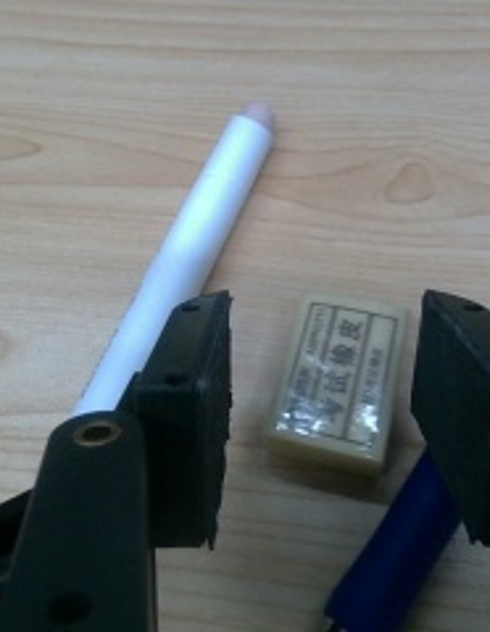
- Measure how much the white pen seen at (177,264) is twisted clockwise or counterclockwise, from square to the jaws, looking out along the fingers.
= 30 deg clockwise
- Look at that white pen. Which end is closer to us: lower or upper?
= lower
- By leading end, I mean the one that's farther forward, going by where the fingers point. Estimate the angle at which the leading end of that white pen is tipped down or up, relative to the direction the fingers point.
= 42 deg up
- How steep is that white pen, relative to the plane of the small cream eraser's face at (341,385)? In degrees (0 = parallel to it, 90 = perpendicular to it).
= 1 deg
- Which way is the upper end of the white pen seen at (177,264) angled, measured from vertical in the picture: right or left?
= right
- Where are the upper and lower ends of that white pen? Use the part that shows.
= (267,106) and (89,423)
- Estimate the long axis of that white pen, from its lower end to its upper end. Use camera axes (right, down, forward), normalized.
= x=0.37, y=-0.81, z=0.46
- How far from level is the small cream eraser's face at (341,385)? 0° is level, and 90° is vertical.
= 1 deg
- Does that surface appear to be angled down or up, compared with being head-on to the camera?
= up
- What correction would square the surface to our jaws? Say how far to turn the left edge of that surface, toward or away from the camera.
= turn it 5 deg toward the camera
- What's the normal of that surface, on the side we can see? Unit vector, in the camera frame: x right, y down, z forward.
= x=-0.11, y=-0.51, z=-0.85
